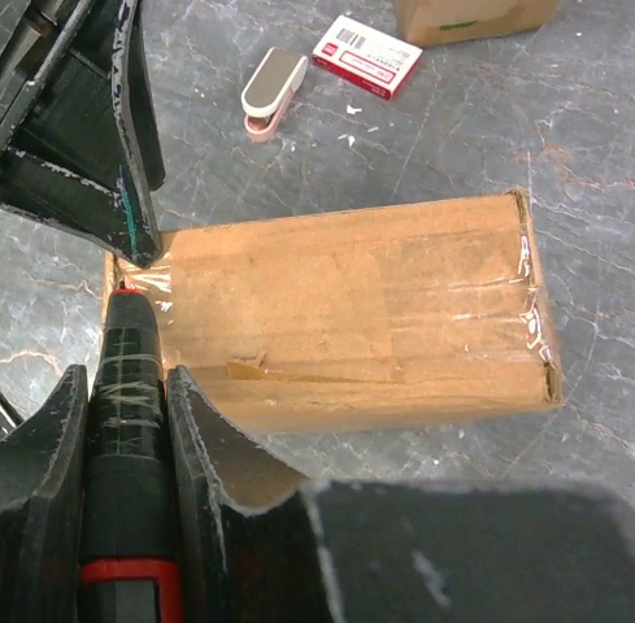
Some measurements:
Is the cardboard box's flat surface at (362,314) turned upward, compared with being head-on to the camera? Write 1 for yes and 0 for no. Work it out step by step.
Normal (right, down, forward): (0.00, -0.16, -0.99)
Result: 1
